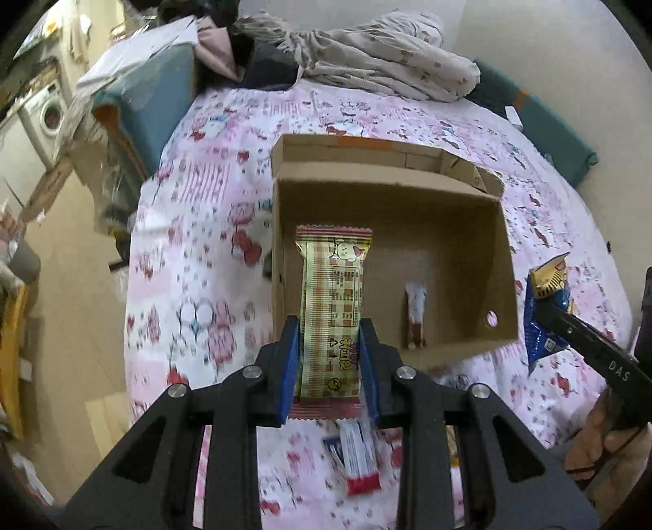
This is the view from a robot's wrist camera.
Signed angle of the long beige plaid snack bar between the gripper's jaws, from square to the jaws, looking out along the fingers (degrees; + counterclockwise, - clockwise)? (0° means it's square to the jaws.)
-4
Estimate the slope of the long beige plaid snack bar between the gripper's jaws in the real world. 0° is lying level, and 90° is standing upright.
24°
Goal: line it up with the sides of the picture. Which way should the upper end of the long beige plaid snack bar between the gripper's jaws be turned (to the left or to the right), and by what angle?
Turn it to the left by 4°
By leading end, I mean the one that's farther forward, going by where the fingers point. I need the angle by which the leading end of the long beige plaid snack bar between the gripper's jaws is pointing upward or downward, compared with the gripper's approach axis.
Upward by 69°
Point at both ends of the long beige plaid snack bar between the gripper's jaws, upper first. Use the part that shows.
(338,226) and (326,402)
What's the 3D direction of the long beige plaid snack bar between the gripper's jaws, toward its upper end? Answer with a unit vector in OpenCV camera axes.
[0.06, -0.99, 0.09]
